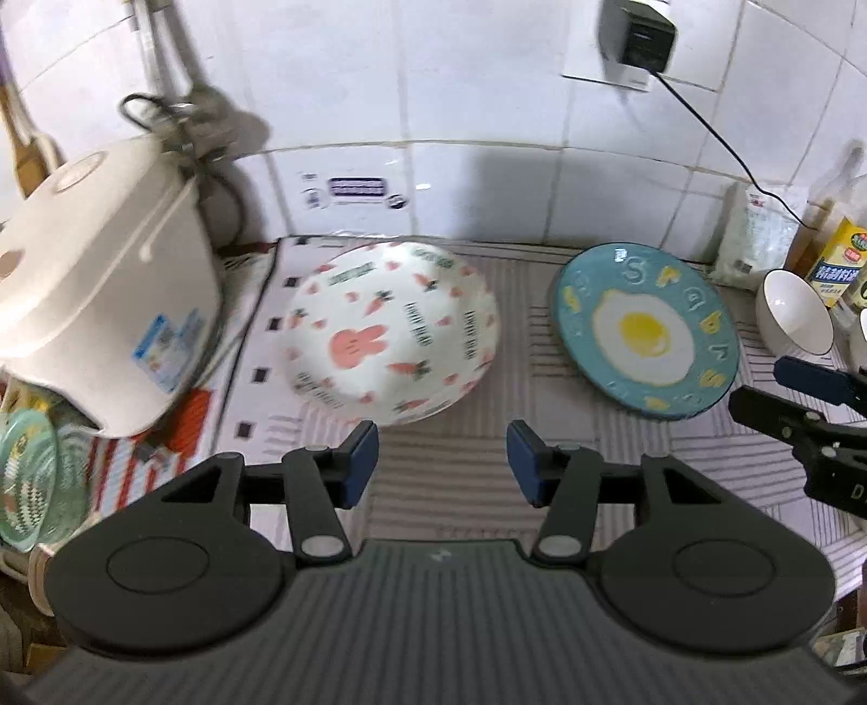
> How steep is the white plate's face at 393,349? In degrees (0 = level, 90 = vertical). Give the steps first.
Normal (right, down, forward): [-0.04, -0.51, -0.86]
Up: [-0.03, -0.50, -0.87]
Result: 1 degree.
